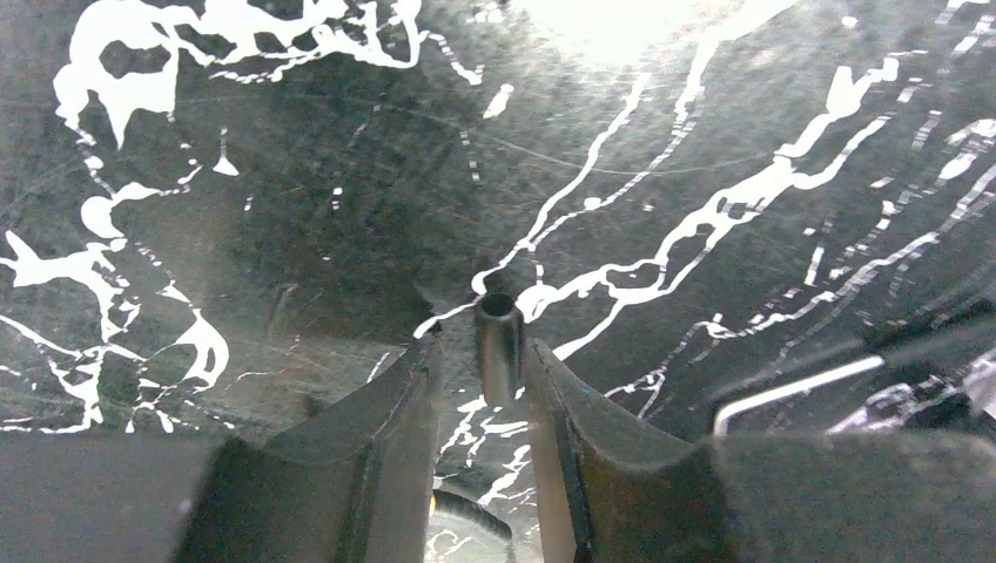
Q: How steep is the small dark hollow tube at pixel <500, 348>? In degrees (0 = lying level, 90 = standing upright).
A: 0 degrees
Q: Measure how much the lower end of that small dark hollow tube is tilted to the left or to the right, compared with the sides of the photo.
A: to the right by 3 degrees
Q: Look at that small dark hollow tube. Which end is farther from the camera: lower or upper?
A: the lower end
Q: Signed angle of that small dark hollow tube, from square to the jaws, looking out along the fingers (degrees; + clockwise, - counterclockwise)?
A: -3
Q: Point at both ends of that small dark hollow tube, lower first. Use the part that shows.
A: <502, 406> and <497, 292>
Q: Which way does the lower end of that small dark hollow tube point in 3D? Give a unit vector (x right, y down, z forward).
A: (0.03, 0.73, 0.68)
